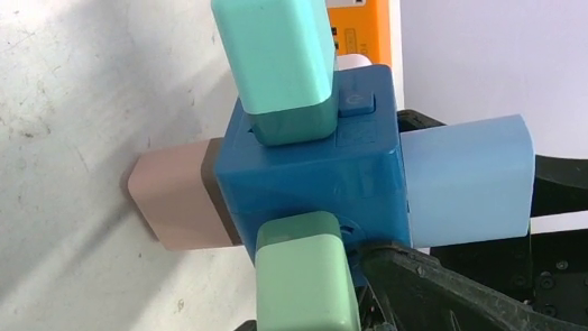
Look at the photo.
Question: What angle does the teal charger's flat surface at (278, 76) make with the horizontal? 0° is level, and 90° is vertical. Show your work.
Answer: Normal (right, down, forward): [-0.06, 0.58, -0.81]
Up: [0.91, 0.02, -0.41]
Result: 73 deg

